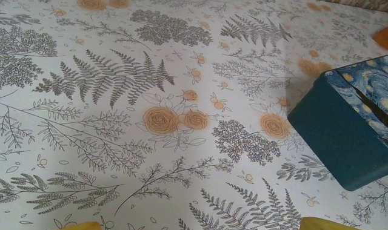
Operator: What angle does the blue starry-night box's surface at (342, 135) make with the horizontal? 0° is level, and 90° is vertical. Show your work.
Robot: Normal (right, down, forward): [-0.87, 0.24, -0.43]
Up: [0.23, -0.63, -0.74]
Result: 88 degrees
